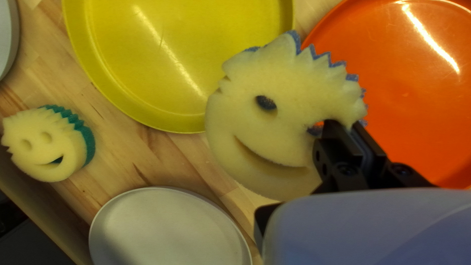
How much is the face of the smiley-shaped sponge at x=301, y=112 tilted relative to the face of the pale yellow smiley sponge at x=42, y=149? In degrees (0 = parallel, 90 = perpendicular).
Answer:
16°
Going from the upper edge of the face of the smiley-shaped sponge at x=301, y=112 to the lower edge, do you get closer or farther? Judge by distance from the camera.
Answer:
farther
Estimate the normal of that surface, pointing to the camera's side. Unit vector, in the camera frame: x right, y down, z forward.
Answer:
(-0.30, 0.47, -0.83)
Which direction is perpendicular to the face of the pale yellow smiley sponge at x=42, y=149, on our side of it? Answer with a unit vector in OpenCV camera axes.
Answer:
(-0.10, 0.31, -0.95)
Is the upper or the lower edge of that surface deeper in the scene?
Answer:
the lower edge
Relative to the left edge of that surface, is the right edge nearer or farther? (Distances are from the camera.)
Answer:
nearer
